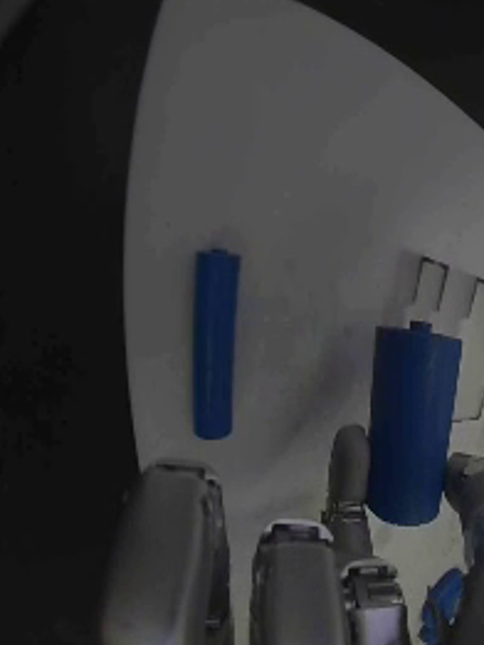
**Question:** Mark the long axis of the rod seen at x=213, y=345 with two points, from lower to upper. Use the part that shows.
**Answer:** x=213, y=439 and x=218, y=250

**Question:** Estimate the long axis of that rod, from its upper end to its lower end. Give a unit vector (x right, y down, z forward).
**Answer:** x=-0.06, y=0.98, z=0.18

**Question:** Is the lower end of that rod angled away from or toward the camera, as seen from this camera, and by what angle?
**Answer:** 14° away.

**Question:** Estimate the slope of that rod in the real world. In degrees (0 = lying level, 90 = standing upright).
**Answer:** 1°.

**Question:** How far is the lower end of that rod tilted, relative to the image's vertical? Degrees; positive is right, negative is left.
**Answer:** -1

